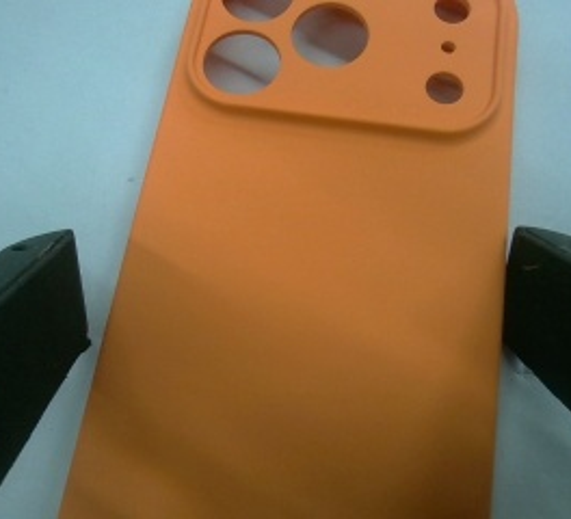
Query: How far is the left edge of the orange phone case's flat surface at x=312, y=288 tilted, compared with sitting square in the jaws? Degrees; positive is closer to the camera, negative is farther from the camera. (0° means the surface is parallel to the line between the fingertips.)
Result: -5
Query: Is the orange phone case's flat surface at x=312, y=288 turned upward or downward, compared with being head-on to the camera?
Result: upward
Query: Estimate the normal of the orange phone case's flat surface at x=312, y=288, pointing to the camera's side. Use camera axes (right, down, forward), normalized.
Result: x=-0.02, y=-0.24, z=-0.97
